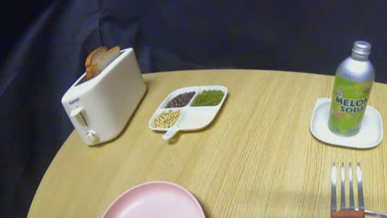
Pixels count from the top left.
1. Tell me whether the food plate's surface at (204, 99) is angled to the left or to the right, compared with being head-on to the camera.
Left
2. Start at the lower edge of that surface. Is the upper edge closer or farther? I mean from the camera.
Farther
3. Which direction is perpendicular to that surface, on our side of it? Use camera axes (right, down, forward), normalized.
(-0.27, -0.79, -0.55)
